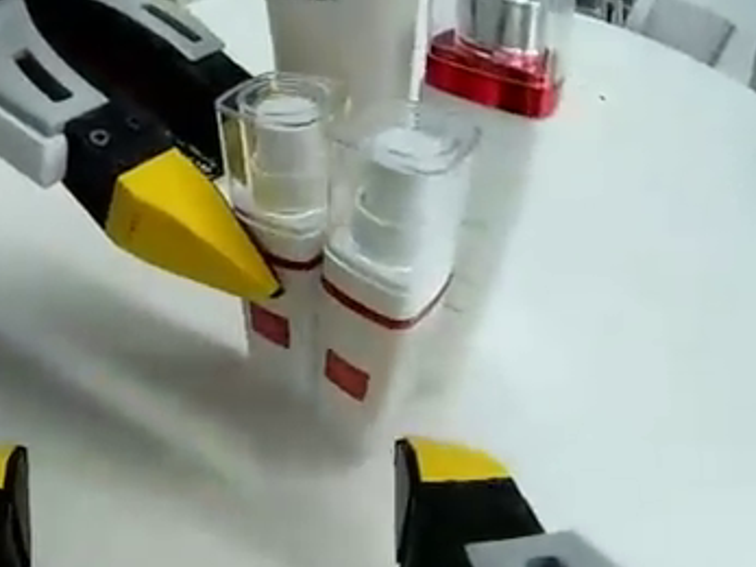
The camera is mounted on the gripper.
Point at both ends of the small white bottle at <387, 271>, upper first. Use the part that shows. <411, 104> and <346, 435>
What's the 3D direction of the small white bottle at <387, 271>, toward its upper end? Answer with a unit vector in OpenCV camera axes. [0.15, -0.79, -0.60]
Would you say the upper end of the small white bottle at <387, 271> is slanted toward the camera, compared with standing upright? Nope.
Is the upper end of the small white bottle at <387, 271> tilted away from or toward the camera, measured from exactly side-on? Toward the camera.
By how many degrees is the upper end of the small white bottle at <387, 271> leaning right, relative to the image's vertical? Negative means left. 11
